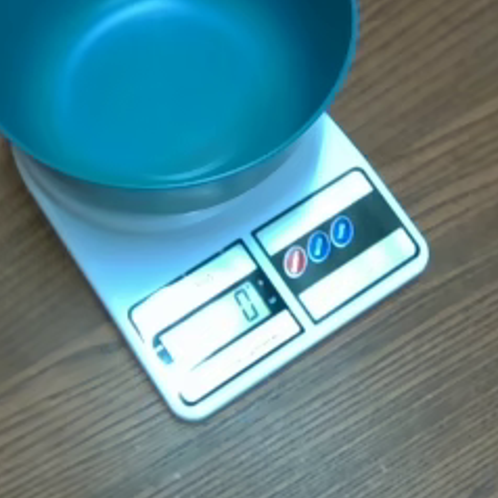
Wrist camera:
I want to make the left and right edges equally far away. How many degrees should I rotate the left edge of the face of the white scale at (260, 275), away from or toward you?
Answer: Turn it away from me by 8 deg
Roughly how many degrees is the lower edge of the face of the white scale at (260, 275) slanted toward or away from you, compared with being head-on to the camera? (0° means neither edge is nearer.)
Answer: Toward me by 15 deg
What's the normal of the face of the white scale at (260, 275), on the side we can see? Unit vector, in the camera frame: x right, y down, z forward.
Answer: [0.11, -0.29, -0.95]
